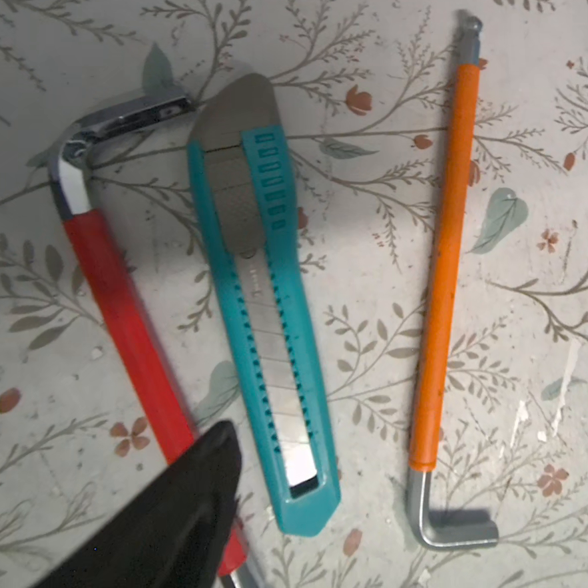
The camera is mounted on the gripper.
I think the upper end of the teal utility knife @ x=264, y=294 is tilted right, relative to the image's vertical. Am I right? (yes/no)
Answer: No.
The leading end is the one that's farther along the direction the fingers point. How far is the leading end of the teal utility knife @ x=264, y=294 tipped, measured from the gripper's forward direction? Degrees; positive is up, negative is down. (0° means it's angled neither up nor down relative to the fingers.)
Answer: 67
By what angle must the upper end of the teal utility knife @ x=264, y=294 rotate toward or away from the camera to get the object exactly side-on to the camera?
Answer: Turn it away from the camera by 13 degrees.
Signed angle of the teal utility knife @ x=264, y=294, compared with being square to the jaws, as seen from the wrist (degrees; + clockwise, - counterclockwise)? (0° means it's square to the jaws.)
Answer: -12
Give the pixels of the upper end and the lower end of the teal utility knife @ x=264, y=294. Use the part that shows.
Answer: x=219, y=77 and x=315, y=534
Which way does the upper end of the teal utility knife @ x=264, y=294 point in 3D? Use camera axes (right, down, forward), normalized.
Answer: [-0.23, -0.95, -0.20]
